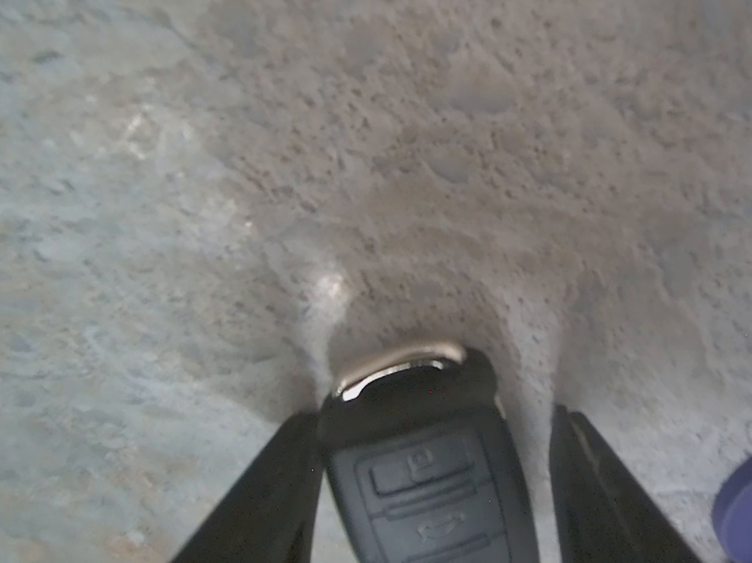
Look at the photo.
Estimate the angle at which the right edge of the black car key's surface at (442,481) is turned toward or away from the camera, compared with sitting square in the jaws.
7° away from the camera.
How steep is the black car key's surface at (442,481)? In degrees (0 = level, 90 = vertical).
7°.
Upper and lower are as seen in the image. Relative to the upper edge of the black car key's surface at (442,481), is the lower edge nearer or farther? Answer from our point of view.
Farther.
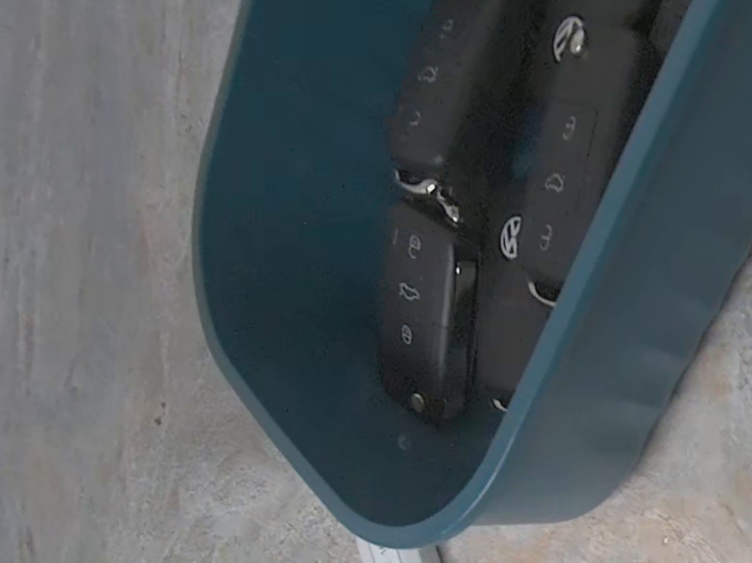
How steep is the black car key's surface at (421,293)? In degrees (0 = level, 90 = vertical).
10°.
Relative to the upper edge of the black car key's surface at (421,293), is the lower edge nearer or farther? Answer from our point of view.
Nearer.
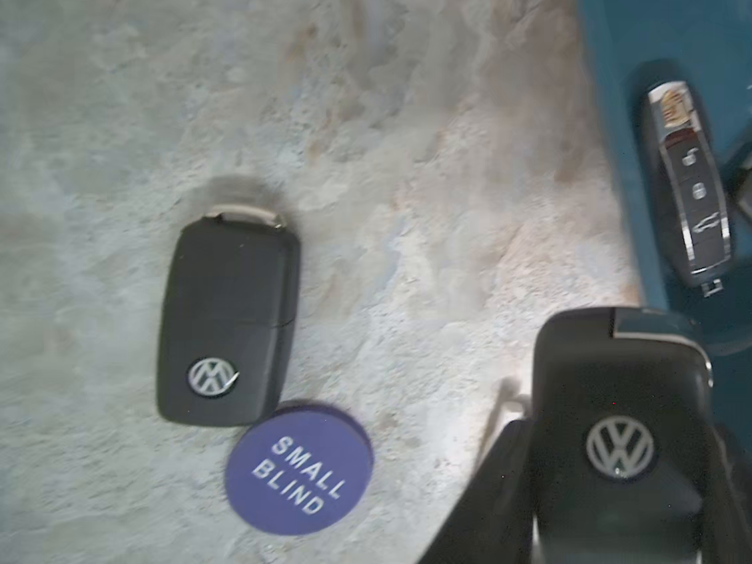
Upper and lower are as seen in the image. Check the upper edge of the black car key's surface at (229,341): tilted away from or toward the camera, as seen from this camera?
Toward the camera.
